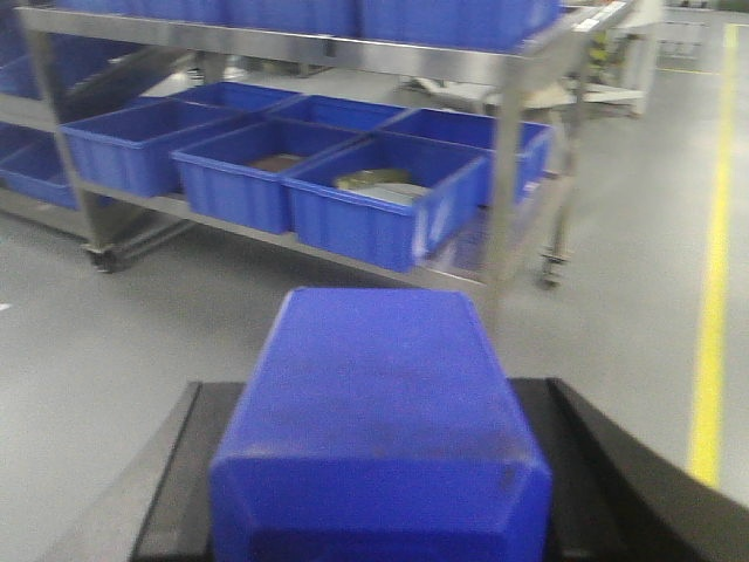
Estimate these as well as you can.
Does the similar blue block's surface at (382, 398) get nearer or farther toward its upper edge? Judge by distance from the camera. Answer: farther
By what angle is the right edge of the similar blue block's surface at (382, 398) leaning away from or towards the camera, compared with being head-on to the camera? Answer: 1° away from the camera
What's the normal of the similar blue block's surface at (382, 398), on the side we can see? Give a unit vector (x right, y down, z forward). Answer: x=0.00, y=-0.93, z=-0.36
